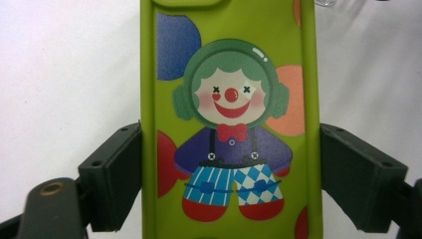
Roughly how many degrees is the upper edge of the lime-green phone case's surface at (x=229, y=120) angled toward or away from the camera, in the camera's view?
1 degree away.

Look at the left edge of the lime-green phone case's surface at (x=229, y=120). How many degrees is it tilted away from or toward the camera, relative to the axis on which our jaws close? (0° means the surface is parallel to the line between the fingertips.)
0 degrees.

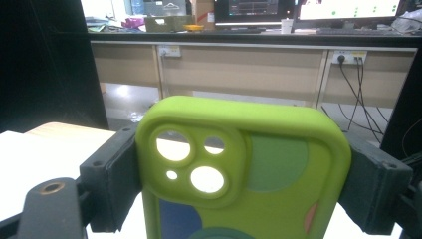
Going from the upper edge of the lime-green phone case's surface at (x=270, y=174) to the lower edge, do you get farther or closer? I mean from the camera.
Farther.

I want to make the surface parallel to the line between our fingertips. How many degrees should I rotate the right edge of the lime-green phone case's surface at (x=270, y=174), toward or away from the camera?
Turn it 7 degrees away from the camera.

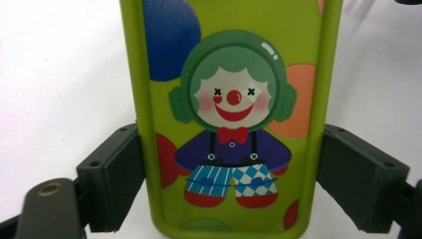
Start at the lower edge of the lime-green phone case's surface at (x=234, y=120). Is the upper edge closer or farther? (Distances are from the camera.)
Closer.

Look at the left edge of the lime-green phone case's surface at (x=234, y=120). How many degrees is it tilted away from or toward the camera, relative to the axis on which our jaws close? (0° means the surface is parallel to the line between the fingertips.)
1 degree away.

